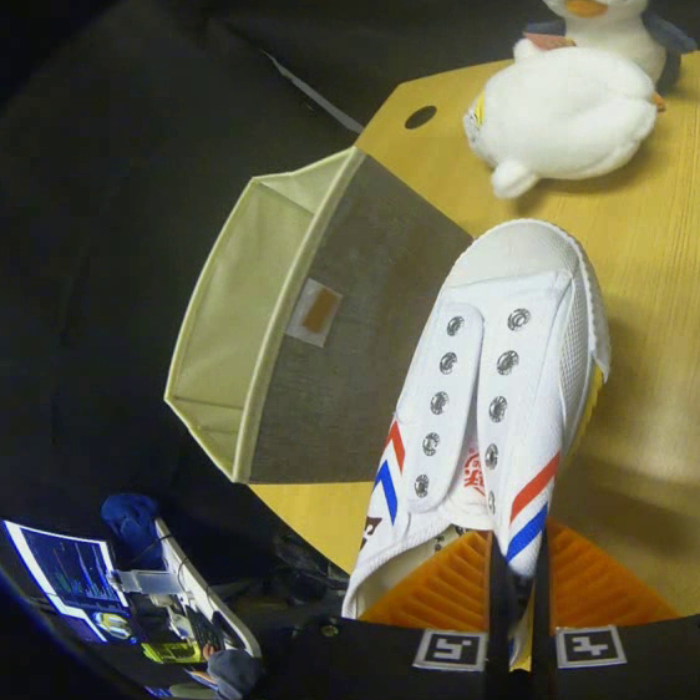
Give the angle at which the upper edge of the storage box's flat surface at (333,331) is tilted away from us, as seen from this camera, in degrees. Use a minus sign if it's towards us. -14
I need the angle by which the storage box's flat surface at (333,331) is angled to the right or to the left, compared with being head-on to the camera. 40° to the right
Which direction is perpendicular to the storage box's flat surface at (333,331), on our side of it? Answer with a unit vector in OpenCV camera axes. (0.66, 0.21, -0.72)
